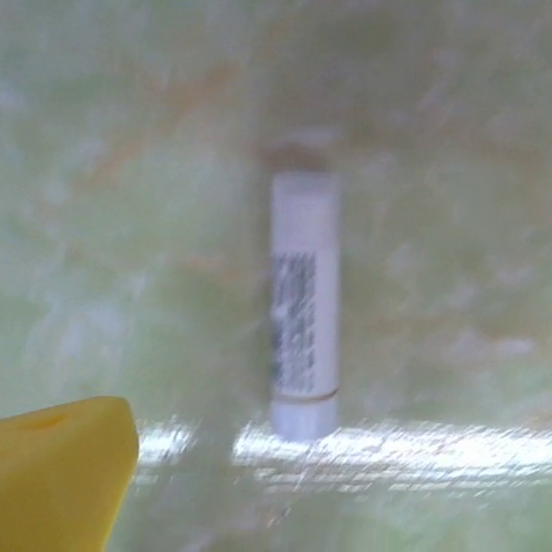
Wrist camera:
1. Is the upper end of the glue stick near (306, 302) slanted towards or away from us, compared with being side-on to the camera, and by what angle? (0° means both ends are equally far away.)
towards by 14 degrees
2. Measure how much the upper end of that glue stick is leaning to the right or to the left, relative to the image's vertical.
left by 1 degree
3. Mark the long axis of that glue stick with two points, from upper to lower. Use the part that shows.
(304, 172) and (308, 440)
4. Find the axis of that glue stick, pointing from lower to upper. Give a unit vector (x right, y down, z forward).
[-0.03, -0.98, -0.19]
